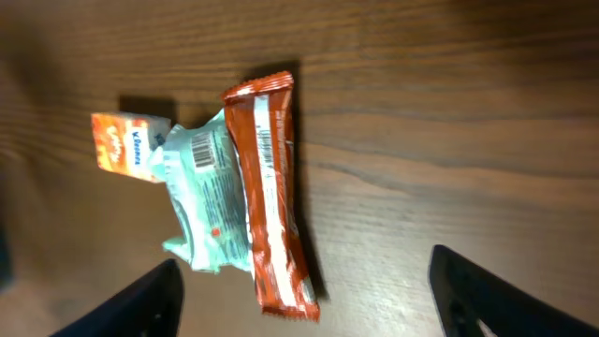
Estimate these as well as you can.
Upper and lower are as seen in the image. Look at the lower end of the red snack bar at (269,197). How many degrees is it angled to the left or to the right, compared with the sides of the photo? To the right by 8 degrees.
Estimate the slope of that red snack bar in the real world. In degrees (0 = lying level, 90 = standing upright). 2 degrees.
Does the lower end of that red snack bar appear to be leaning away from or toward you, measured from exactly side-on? Away from me.
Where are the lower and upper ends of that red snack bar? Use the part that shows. (287,326) and (253,75)
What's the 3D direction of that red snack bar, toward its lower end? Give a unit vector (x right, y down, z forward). [0.12, 0.98, 0.14]
